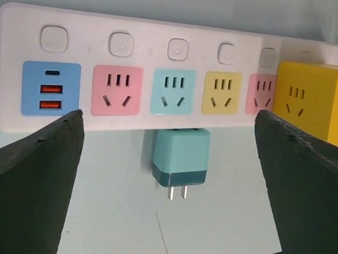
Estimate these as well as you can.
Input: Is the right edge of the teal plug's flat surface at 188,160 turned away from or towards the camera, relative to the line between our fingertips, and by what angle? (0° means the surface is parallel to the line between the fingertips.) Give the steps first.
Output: Normal (right, down, forward): [0.40, 0.24, -0.88]
Line between the fingertips: [1.00, 0.00, -0.01]
Result: away by 25°
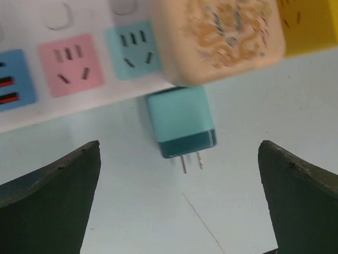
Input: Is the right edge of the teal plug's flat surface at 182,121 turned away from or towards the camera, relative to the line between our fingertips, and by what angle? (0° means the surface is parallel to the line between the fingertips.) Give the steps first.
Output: Normal (right, down, forward): [0.15, 0.06, -0.99]
Line between the fingertips: [1.00, 0.00, -0.05]
Result: away by 11°
